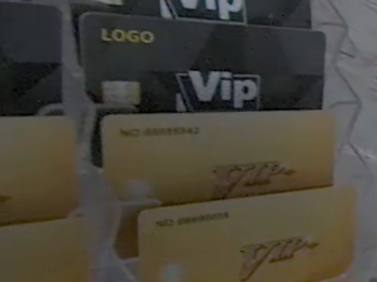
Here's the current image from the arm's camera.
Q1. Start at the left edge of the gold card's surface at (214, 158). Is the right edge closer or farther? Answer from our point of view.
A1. farther

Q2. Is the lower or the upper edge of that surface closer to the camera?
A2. upper

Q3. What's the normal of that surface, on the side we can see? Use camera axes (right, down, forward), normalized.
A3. x=0.55, y=0.29, z=-0.79

